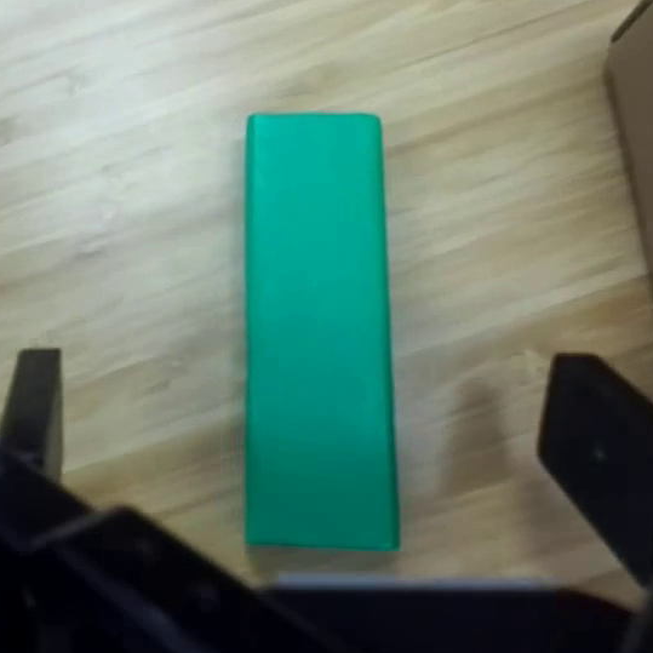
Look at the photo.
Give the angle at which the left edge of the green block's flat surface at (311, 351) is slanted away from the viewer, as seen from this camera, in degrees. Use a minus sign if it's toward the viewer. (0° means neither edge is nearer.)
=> -6
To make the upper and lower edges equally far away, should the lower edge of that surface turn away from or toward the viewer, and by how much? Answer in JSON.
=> {"turn": "away", "degrees": 10}
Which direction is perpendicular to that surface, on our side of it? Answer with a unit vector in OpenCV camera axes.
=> [0.11, -0.19, -0.98]
